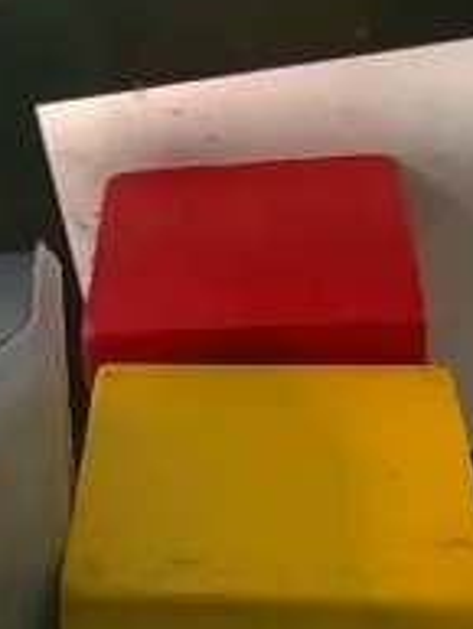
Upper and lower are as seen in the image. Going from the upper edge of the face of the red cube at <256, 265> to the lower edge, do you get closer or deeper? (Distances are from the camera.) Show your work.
Normal (right, down, forward): (-0.07, -0.83, -0.56)
Result: closer
